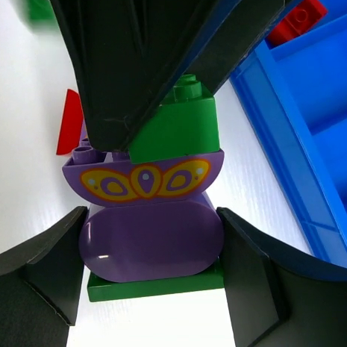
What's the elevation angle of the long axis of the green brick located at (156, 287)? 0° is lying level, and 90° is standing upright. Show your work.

Ends: right (224, 279); left (87, 295)
Axis, left to right (right, down, forward): x=0.99, y=-0.13, z=0.03
Up: x=0.07, y=0.01, z=-1.00
Result: 2 deg

